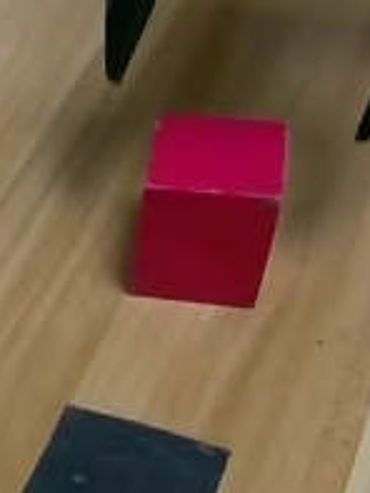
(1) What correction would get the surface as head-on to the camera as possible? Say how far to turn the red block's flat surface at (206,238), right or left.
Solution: turn it right by 5 degrees
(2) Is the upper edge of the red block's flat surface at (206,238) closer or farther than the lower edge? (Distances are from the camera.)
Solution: closer
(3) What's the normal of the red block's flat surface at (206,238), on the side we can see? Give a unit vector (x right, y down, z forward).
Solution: (-0.10, 0.54, -0.84)
